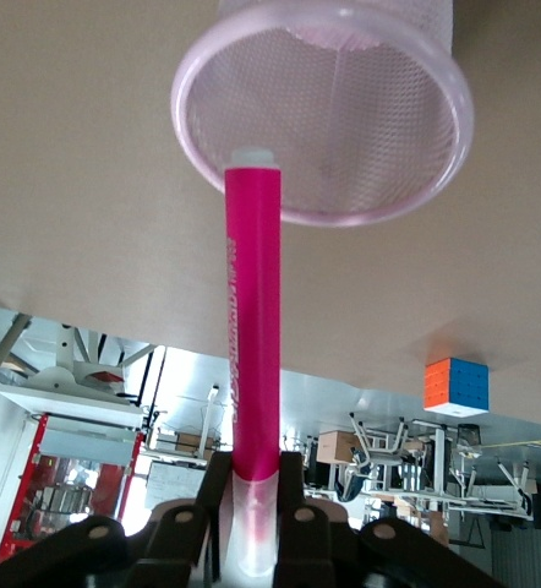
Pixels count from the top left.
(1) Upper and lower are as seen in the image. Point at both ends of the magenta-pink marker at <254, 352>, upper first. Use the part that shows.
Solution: <252, 148> and <257, 575>
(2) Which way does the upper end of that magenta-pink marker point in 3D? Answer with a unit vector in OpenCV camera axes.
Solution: [0.00, -0.97, -0.25]
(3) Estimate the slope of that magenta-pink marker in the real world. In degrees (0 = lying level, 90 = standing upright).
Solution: 52°
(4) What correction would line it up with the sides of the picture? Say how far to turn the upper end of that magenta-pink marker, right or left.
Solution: turn it 1° right
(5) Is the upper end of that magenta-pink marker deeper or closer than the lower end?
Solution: closer
